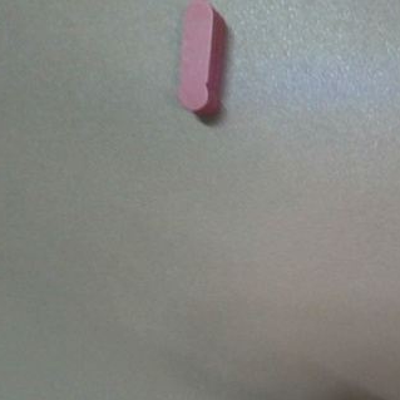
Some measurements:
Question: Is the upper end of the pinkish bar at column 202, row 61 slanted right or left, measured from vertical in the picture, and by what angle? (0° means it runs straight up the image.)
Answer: 5 deg right

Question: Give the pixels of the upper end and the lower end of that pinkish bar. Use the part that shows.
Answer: column 207, row 1 and column 197, row 116

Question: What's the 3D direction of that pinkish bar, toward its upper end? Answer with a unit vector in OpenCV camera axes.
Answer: [0.11, -0.99, -0.02]

